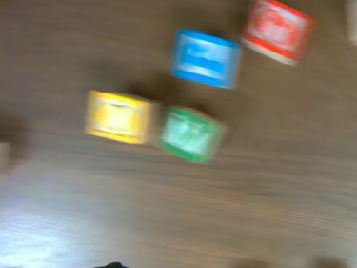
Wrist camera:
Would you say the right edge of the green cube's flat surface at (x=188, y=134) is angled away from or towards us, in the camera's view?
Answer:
towards
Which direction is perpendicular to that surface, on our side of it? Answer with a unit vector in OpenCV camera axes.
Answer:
(-0.30, 0.11, -0.95)
